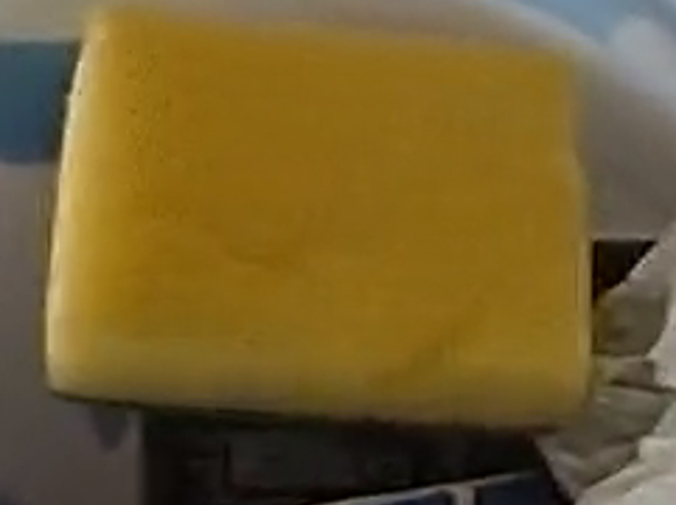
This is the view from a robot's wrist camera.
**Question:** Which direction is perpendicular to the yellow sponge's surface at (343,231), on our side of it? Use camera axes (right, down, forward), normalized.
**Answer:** x=0.08, y=-0.38, z=-0.92

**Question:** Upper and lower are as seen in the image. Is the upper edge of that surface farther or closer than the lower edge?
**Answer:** Farther

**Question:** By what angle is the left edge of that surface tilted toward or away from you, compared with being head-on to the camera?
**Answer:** 5 degrees toward me

